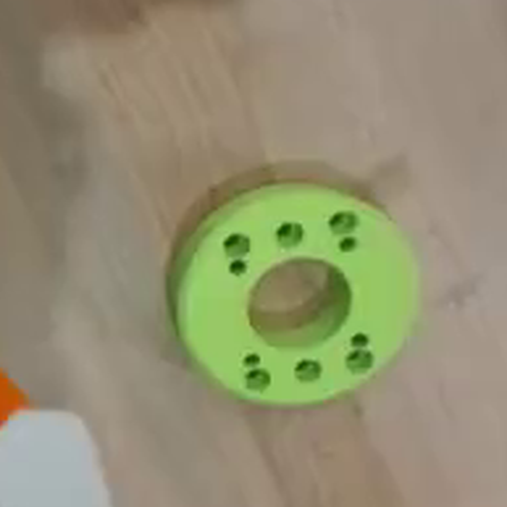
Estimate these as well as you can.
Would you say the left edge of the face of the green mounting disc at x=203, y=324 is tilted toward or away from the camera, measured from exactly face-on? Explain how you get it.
Normal (right, down, forward): [0.28, 0.30, -0.91]
Result: Toward the camera.
